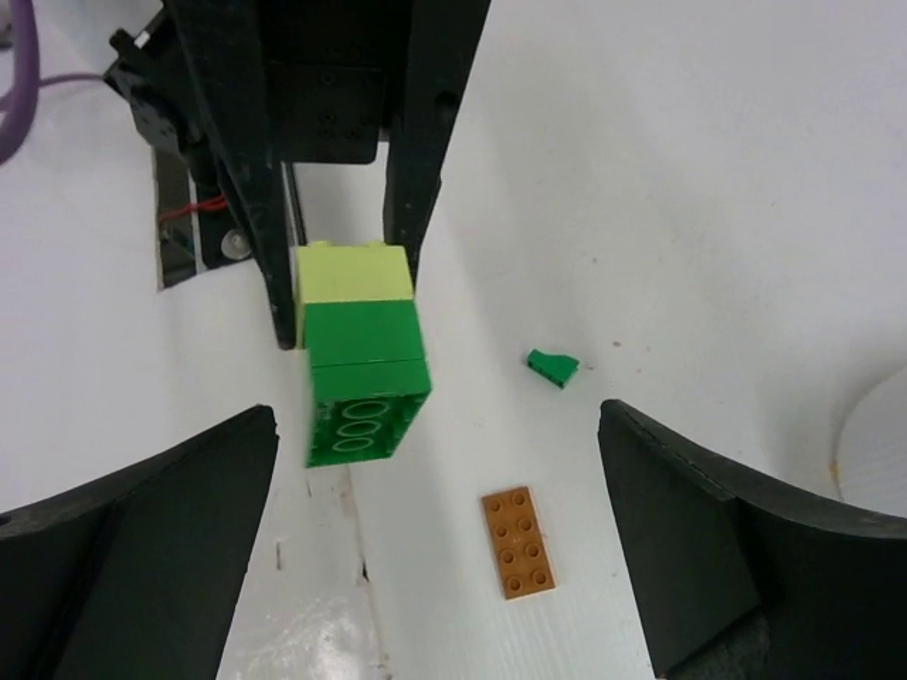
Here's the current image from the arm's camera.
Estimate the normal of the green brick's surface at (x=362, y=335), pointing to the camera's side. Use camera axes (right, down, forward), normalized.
(0.24, -0.48, -0.84)
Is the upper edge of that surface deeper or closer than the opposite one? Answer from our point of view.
Deeper.
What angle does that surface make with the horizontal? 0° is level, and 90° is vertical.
22°.
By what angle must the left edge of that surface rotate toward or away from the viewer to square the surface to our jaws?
Turn it away from the viewer by 15°.
